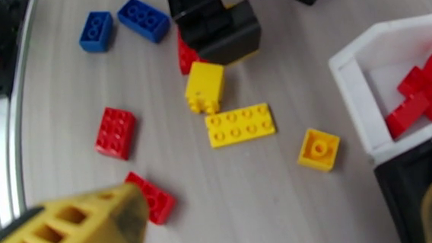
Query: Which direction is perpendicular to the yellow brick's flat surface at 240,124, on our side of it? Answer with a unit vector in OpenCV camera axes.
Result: x=-0.06, y=-0.29, z=-0.95
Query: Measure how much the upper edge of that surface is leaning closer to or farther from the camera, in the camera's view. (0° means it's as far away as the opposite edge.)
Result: 17 degrees farther
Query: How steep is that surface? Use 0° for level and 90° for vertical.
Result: 4 degrees
